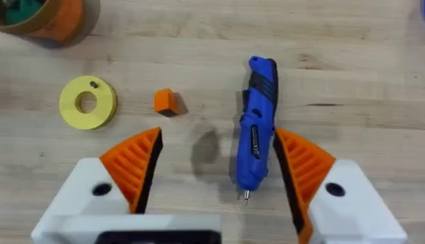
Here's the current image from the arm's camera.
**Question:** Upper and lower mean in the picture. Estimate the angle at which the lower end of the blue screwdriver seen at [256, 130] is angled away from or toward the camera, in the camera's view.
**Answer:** Toward by 5°.

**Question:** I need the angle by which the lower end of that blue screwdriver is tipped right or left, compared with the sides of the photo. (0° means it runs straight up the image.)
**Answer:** Left by 8°.

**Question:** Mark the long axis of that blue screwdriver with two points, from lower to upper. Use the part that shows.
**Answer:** [246, 205] and [266, 57]

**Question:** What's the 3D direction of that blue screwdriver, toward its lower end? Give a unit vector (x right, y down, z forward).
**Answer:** x=-0.15, y=0.99, z=-0.08

